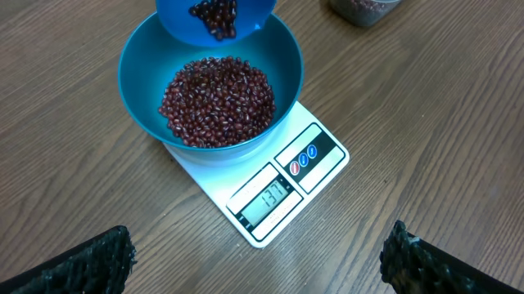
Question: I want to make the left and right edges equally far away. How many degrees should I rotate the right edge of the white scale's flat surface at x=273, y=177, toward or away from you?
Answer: Turn it toward me by 7°.

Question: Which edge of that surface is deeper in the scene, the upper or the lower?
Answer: The upper edge.

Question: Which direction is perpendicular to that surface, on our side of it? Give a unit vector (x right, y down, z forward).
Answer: (0.09, -0.27, -0.96)

